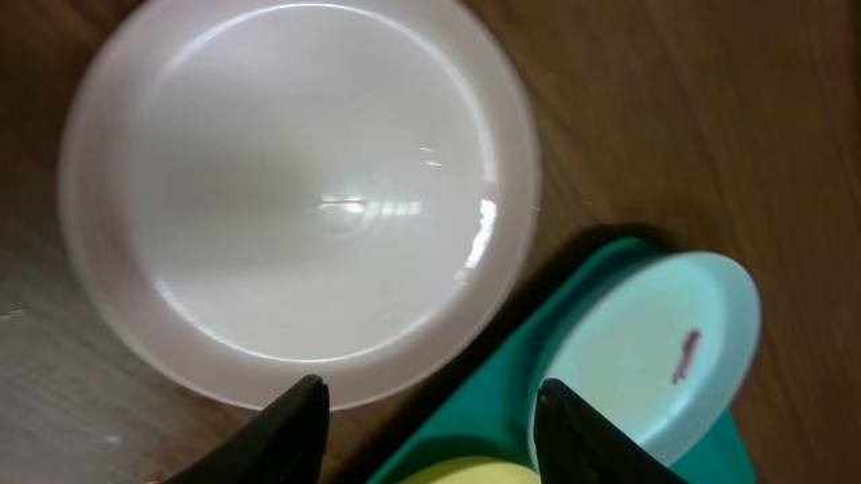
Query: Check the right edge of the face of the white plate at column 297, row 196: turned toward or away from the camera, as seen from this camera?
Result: away
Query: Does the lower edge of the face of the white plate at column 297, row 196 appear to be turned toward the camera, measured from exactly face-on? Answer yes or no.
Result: no
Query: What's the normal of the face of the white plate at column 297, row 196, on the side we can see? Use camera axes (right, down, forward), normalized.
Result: x=0.42, y=0.25, z=-0.87
